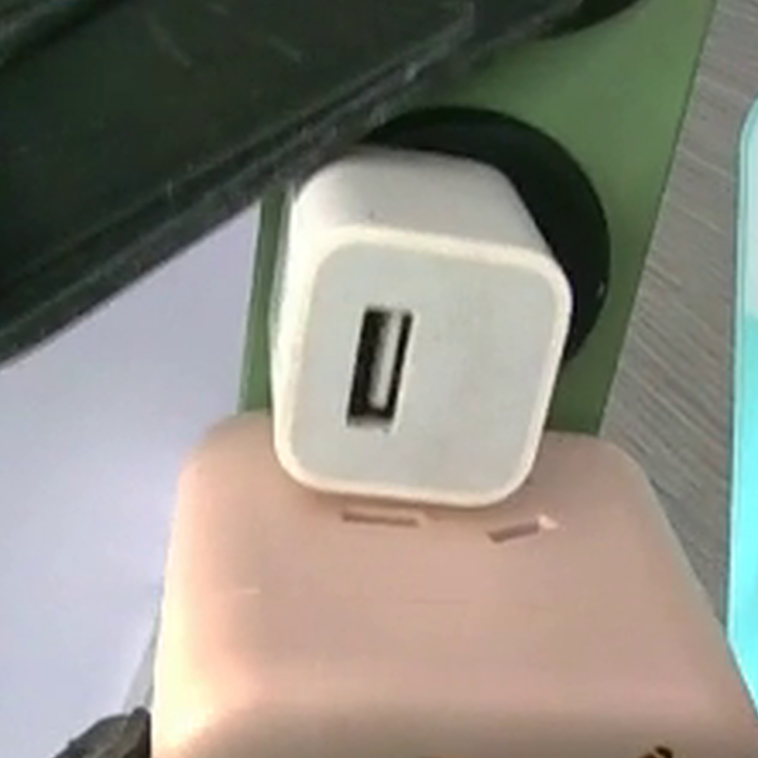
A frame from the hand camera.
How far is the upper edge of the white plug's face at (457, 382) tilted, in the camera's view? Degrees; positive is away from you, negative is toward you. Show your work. Normal (right, down, forward): x=0.05, y=0.38, z=-0.92
Result: -23
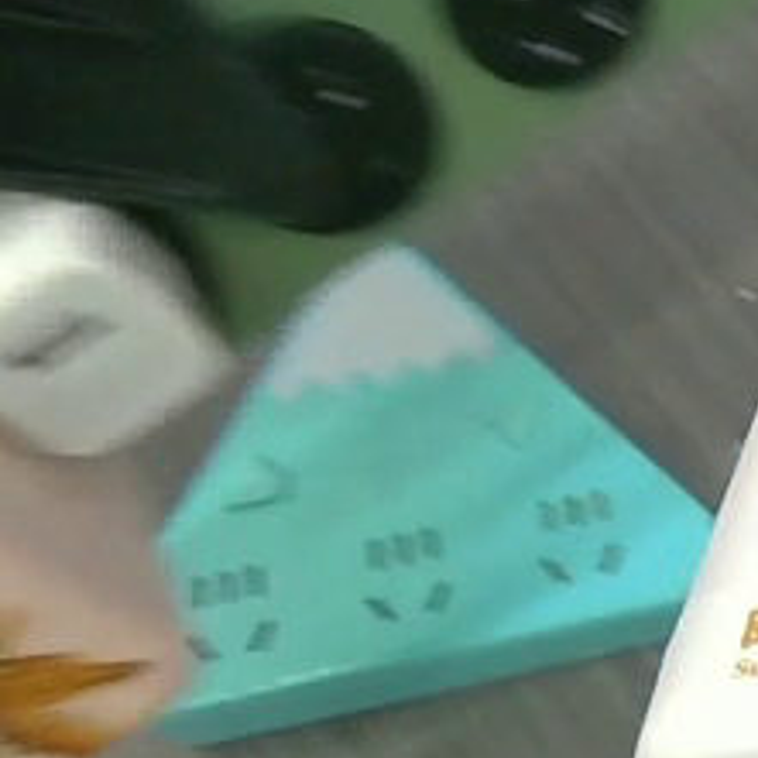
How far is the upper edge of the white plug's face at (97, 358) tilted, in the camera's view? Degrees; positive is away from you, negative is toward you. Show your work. Normal (right, down, forward): x=0.24, y=0.45, z=-0.86
Result: -26
